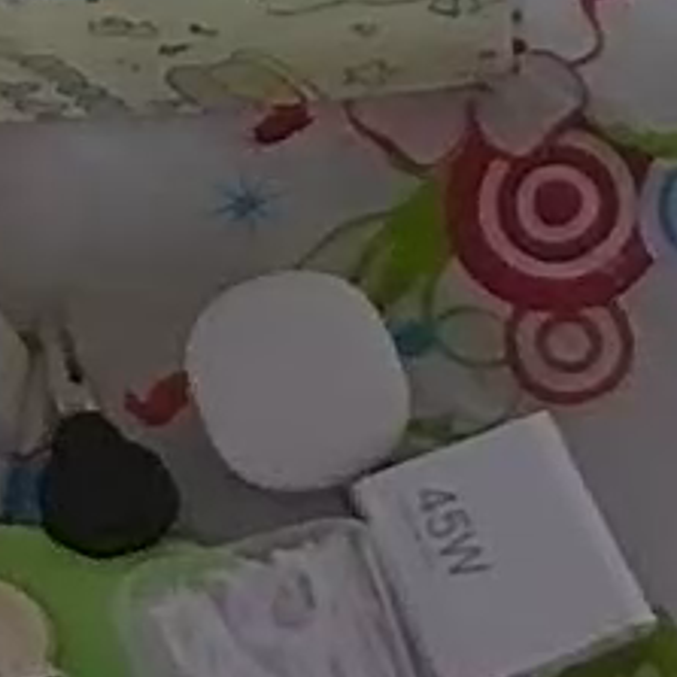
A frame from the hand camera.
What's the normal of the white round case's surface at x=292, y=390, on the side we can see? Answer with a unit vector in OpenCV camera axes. [-0.12, -0.29, -0.95]
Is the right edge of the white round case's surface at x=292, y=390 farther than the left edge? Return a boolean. false
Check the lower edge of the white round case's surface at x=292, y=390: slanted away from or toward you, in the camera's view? toward
